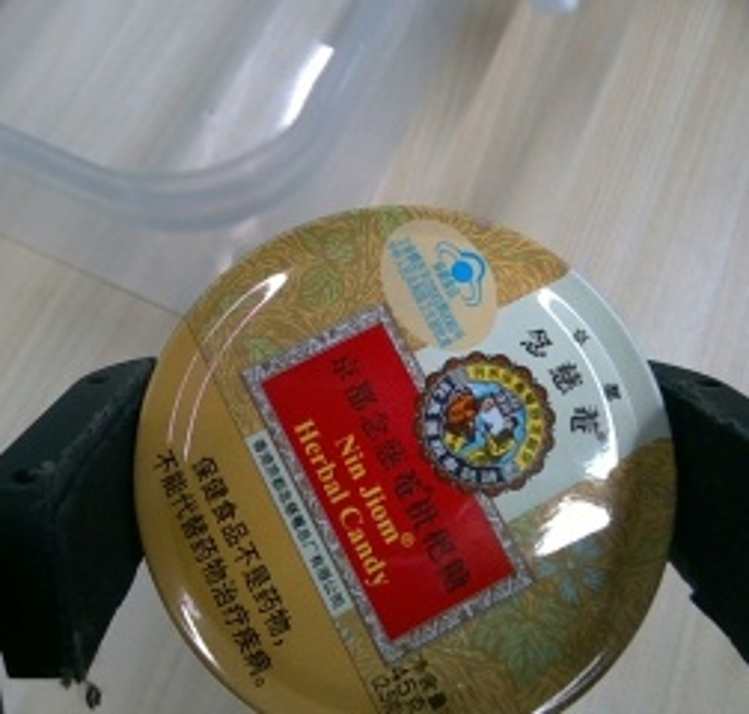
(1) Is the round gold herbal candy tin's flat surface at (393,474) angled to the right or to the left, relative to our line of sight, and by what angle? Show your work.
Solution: Normal (right, down, forward): x=0.05, y=-0.16, z=-0.99
Result: Right by 5 degrees.
